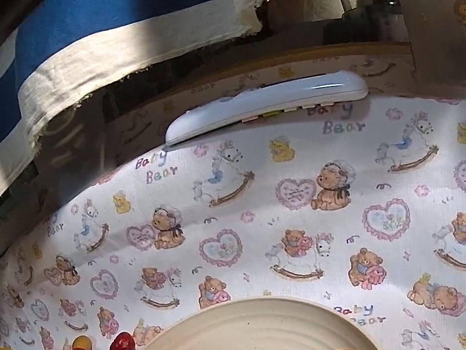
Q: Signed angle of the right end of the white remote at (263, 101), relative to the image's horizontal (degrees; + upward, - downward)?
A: 14
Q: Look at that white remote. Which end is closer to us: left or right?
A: The right end.
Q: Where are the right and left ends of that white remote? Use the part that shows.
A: (367, 84) and (163, 136)
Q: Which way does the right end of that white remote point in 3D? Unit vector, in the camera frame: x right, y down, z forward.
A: (0.90, -0.21, -0.39)
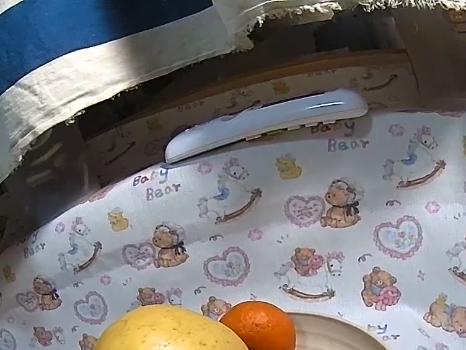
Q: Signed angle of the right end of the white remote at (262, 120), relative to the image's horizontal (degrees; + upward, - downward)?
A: 15
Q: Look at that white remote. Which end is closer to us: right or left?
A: The right end.
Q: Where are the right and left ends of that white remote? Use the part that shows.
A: (366, 100) and (162, 154)
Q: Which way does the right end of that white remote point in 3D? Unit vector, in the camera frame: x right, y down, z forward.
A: (0.91, -0.26, -0.33)
